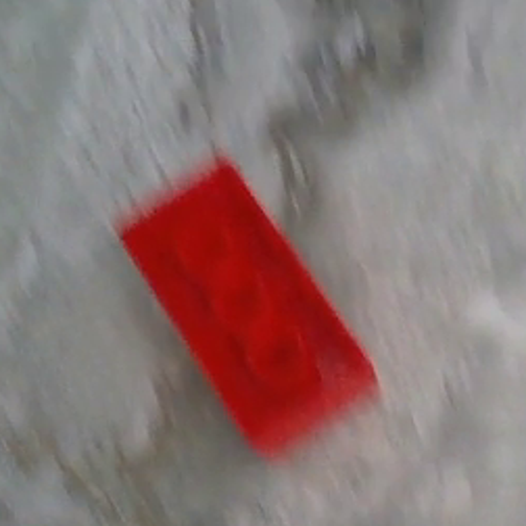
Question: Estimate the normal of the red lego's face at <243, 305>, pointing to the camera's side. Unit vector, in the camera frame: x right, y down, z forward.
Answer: [-0.19, -0.46, -0.87]

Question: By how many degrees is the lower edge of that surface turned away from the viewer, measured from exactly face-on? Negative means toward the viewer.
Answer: -25

